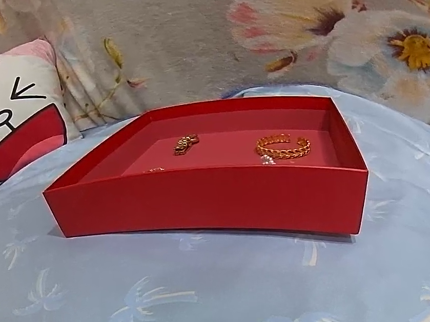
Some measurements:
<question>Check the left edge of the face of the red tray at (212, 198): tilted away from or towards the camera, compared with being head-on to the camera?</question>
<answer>Away from the camera</answer>
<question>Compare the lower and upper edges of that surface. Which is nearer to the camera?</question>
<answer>The upper edge</answer>
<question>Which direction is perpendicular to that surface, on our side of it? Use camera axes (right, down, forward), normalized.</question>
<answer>(-0.21, 0.39, -0.90)</answer>
